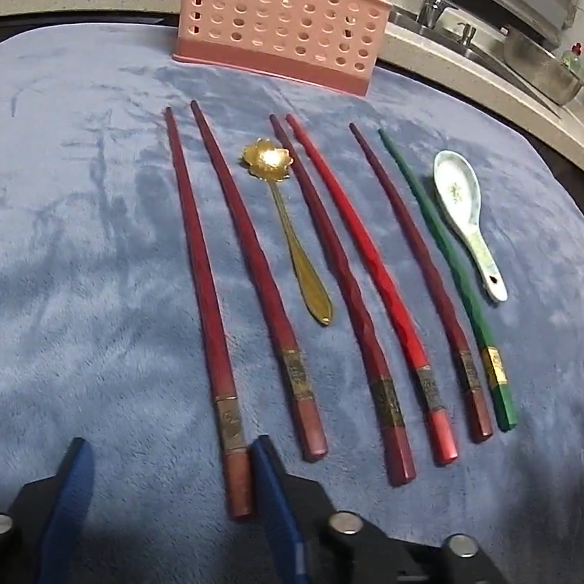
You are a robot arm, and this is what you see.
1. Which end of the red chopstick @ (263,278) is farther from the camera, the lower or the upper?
Upper.
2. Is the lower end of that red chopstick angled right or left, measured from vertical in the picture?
Right.
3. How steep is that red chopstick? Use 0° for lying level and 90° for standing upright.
1°.
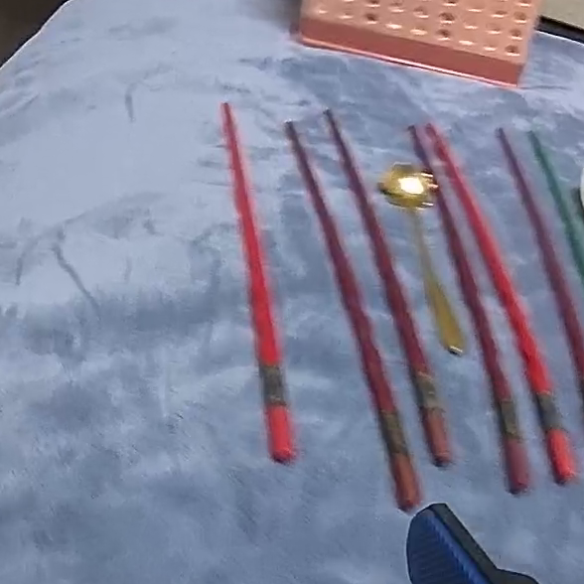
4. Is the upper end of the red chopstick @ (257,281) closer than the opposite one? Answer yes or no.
No.
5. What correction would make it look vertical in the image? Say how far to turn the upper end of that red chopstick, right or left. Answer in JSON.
{"turn": "right", "degrees": 9}
